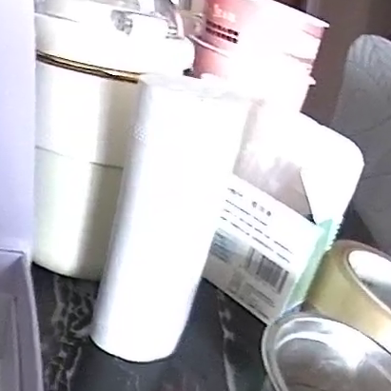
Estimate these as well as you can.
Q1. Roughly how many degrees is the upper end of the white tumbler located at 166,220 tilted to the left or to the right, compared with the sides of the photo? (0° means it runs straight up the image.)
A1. Right by 14°.

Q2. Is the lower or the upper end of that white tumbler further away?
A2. Lower.

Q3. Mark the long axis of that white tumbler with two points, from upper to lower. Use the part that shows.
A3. 197,77 and 126,361

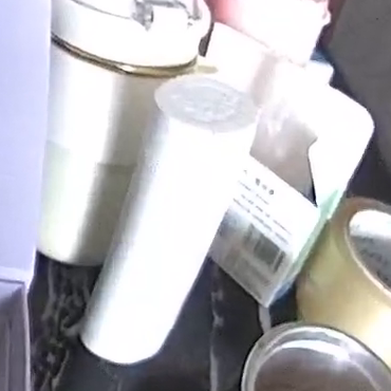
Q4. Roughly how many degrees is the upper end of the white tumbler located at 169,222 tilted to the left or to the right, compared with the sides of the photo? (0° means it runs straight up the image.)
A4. Right by 22°.

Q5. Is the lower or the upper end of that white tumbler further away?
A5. Lower.

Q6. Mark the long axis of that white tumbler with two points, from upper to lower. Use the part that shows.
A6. 219,79 and 106,359

